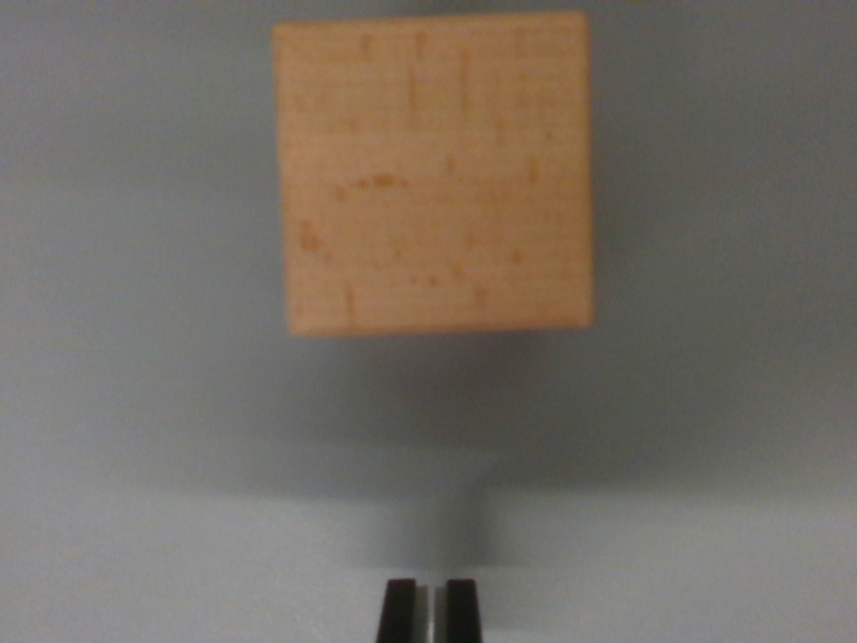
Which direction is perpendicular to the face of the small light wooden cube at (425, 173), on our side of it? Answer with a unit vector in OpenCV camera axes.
[-0.01, 0.05, -1.00]
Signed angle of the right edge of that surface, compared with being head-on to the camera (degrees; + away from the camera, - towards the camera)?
-1
